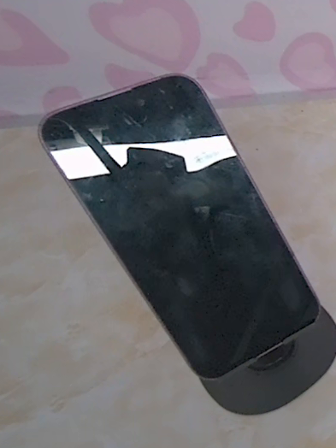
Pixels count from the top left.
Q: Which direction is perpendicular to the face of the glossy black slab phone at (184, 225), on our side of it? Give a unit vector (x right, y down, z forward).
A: [-0.02, 0.08, -1.00]
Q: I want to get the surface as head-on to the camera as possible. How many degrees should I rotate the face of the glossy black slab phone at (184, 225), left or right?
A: 0°.
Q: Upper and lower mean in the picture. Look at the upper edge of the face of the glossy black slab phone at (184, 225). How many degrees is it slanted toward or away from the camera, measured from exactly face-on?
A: 5° toward the camera.
